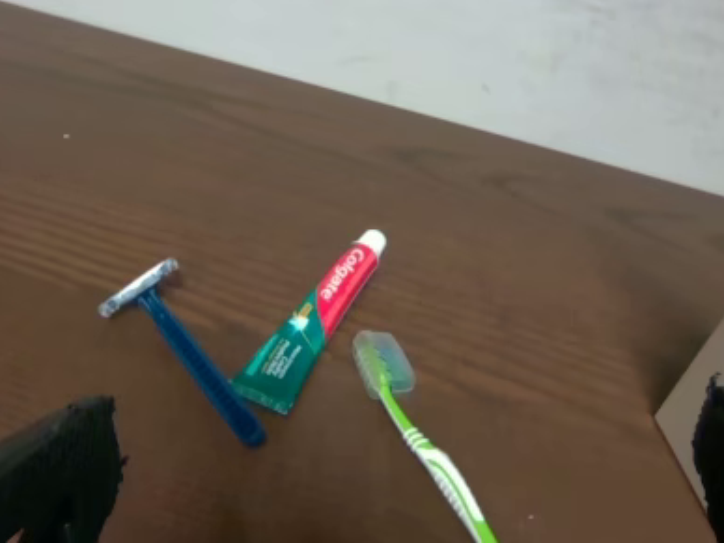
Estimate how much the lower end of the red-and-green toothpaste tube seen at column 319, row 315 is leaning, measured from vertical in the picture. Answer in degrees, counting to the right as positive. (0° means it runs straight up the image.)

-37

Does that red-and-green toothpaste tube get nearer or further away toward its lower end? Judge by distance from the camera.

nearer

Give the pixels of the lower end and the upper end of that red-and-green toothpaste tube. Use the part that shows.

column 254, row 404 and column 381, row 232

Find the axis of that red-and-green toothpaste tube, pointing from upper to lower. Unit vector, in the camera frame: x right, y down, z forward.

[-0.44, 0.60, -0.67]

